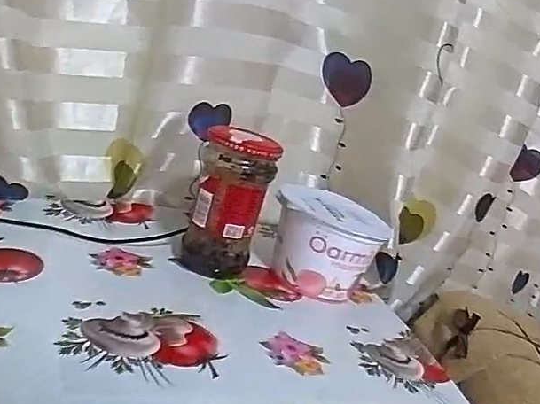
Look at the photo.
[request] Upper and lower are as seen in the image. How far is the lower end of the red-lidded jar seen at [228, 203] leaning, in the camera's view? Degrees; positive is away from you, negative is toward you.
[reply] 19
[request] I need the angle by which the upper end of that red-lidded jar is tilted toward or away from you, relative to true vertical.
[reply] Toward me by 2 degrees.
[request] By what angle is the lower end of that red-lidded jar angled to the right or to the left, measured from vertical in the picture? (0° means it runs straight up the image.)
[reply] To the left by 16 degrees.
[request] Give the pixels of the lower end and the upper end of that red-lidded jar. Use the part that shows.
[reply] [207, 276] and [248, 130]
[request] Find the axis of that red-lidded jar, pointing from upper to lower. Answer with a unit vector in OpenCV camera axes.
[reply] x=-0.30, y=0.90, z=0.30
